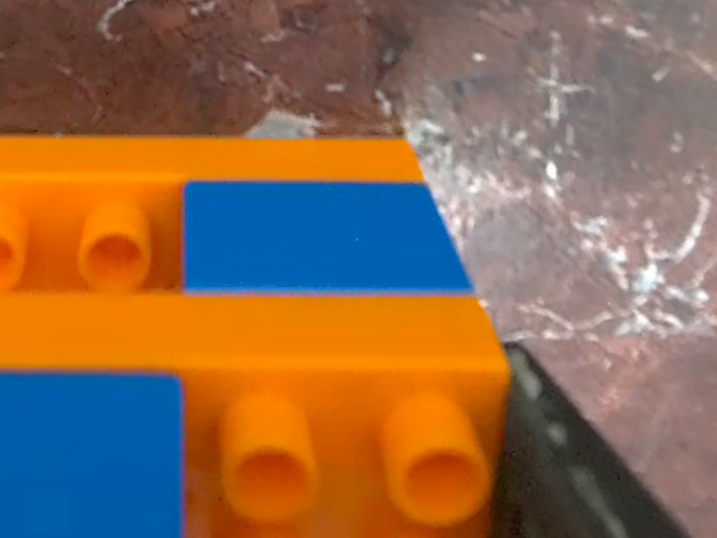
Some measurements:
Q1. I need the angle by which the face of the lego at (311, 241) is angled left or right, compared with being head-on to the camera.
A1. right by 4 degrees

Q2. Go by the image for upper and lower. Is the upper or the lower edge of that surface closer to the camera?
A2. the lower edge

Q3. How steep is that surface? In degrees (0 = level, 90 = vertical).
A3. 87 degrees

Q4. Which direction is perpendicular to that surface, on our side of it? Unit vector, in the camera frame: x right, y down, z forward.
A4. x=0.08, y=-0.75, z=-0.65

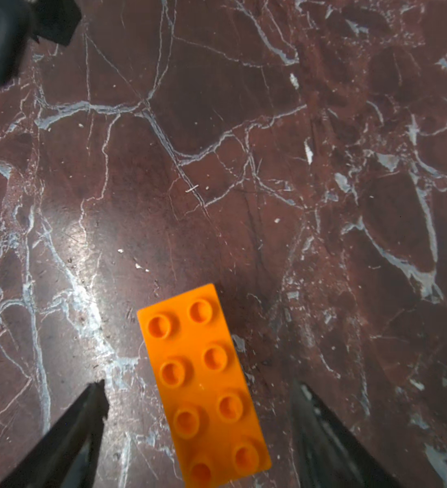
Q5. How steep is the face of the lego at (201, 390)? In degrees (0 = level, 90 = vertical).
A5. 3 degrees

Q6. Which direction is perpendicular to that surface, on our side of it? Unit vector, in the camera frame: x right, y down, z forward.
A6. x=0.04, y=-0.18, z=-0.98

